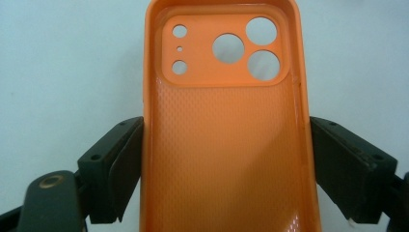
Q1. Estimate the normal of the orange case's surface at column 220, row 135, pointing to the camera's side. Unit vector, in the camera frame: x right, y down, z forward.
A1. x=0.00, y=-0.16, z=-0.99

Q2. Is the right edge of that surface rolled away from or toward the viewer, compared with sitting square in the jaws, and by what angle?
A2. 0°.

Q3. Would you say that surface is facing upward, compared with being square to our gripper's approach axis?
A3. Yes.

